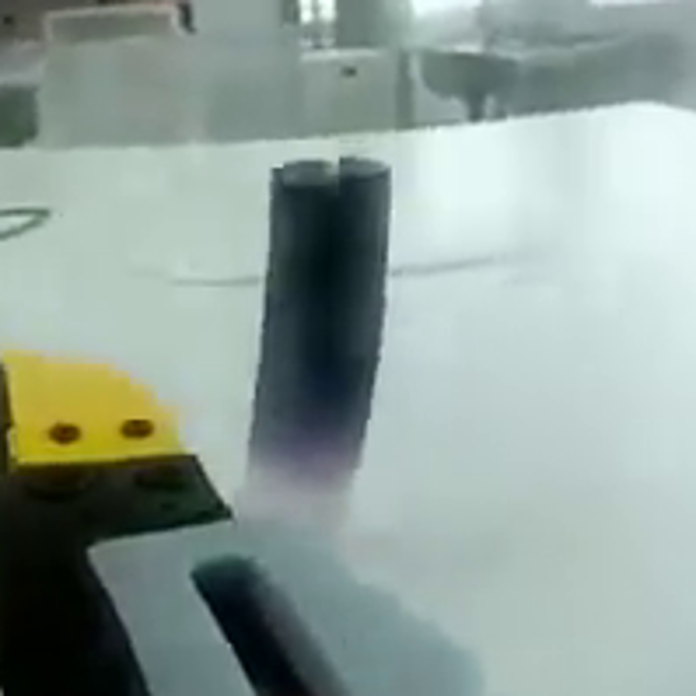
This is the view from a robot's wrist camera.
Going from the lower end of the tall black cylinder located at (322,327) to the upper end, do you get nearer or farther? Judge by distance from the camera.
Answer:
nearer
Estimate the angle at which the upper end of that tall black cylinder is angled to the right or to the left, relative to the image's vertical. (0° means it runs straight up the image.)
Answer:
5 degrees to the right
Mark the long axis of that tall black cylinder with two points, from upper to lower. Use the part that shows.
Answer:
(329,160) and (299,492)
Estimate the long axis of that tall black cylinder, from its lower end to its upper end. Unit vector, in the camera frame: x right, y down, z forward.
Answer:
[0.05, -0.92, -0.40]
